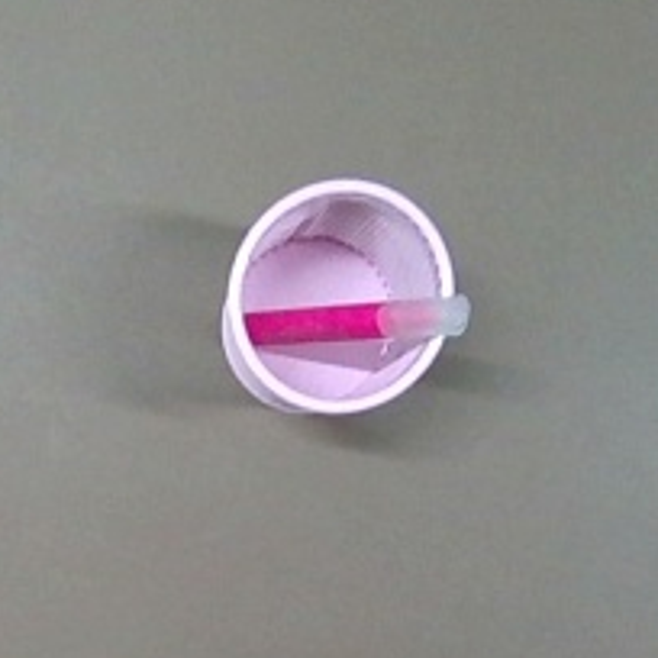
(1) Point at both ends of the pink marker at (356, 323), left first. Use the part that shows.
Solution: (246, 328) and (469, 318)
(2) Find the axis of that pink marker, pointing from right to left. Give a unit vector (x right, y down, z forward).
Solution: x=-0.73, y=0.01, z=0.69
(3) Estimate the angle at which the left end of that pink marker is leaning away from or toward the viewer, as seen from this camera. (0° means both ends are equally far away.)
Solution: 43° away from the viewer
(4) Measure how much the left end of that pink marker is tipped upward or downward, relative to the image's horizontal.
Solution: 3° downward
